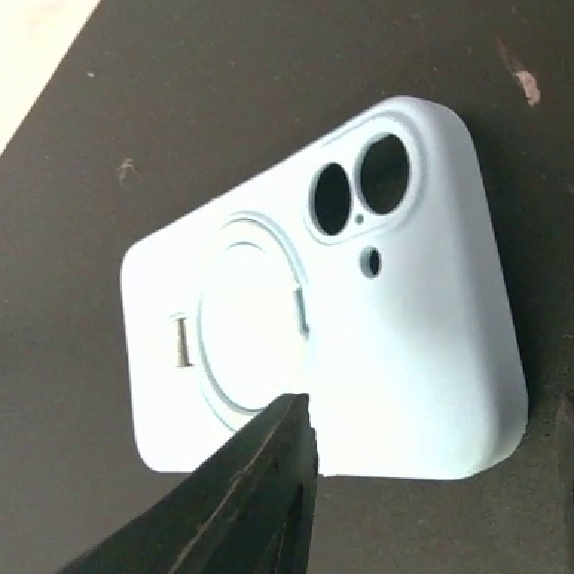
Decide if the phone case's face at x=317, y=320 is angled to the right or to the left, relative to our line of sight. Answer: Left.
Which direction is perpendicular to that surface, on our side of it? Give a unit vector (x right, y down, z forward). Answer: [-0.81, 0.05, -0.59]
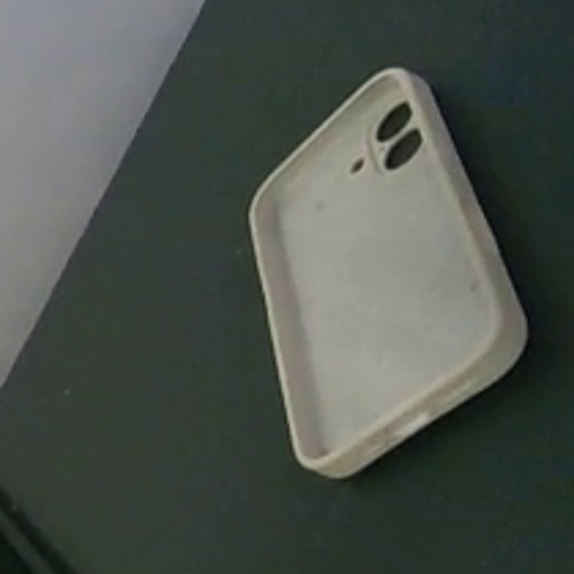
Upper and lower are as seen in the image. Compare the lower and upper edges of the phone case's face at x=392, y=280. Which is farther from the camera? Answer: Upper.
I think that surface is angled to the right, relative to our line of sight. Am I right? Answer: No.
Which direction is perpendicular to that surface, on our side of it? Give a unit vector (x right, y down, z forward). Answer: [-0.79, -0.36, -0.49]
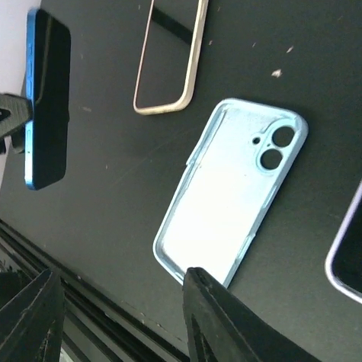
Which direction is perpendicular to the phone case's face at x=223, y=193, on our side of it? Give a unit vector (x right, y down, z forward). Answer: [-0.63, -0.17, -0.76]
